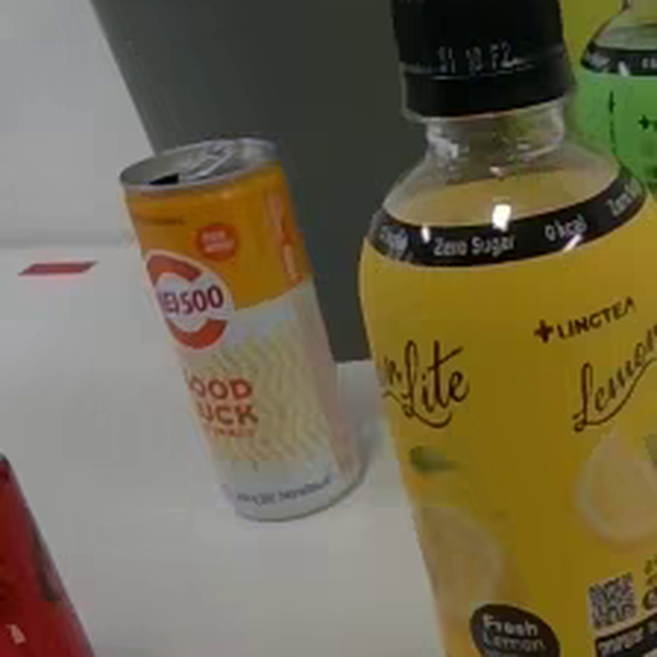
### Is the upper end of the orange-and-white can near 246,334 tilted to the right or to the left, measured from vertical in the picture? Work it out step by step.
Ends: upper 190,145; lower 299,514
Result: left

